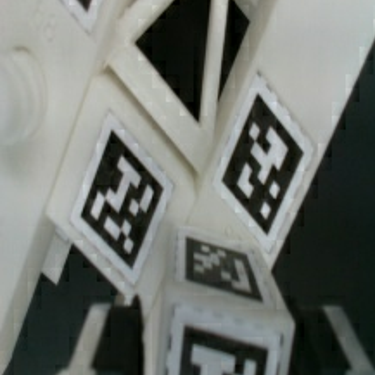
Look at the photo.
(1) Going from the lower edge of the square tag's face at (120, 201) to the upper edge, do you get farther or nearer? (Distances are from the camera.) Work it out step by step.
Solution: Normal (right, down, forward): [0.03, 0.26, -0.96]
Result: nearer
